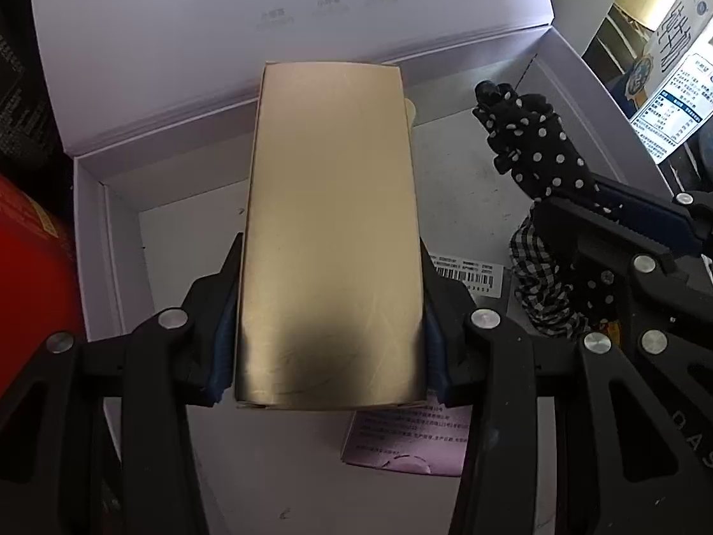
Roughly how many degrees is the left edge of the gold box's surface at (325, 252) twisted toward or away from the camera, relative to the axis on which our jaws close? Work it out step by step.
Normal (right, down, forward): [0.09, -0.23, -0.97]
Line between the fingertips: [1.00, -0.01, 0.10]
Result: 0 deg
